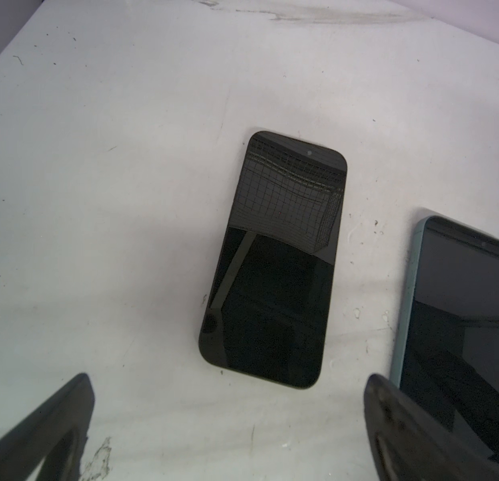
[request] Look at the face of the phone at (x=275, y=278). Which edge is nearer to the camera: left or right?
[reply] left
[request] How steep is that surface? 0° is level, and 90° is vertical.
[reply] 1 degree
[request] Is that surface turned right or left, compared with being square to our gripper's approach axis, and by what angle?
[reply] 7 degrees right
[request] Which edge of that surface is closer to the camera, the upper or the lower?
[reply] lower
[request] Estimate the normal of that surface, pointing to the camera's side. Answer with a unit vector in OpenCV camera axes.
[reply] [0.16, -0.27, -0.95]
